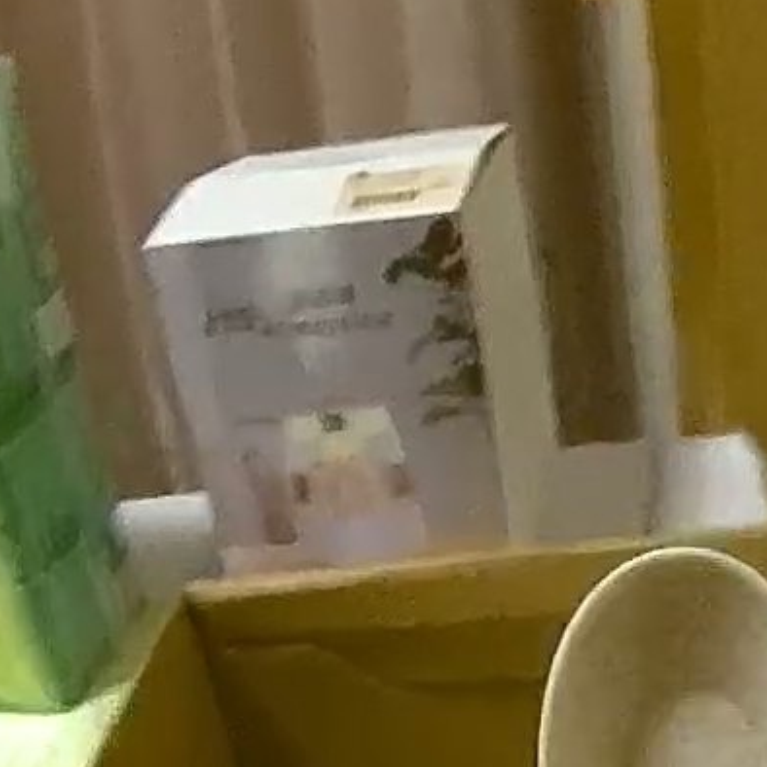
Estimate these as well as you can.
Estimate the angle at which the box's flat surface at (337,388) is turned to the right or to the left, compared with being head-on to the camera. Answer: 17 degrees left.
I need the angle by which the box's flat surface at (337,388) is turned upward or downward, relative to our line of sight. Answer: 24 degrees down.
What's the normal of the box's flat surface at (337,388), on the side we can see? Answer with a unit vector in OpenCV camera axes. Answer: x=-0.23, y=0.39, z=-0.89
